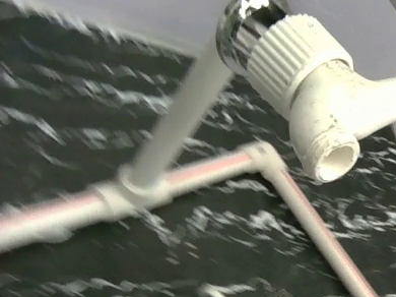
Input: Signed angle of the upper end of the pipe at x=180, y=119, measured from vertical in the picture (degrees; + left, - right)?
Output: -33
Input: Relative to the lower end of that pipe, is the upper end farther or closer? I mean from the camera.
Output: closer
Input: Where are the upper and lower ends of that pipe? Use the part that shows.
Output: x=227, y=48 and x=134, y=191
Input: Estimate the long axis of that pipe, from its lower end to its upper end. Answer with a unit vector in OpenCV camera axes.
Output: x=0.39, y=-0.55, z=-0.74
